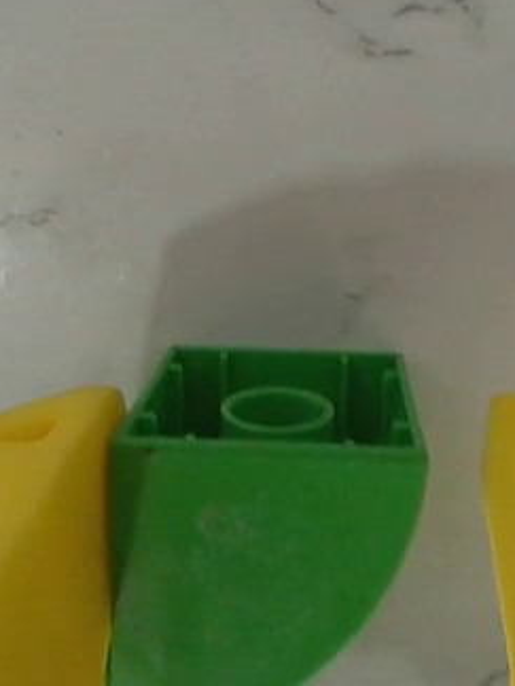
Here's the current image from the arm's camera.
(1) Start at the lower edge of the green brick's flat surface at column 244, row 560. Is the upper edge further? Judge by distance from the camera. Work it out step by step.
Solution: Normal (right, down, forward): x=-0.13, y=0.33, z=-0.94
Result: No.
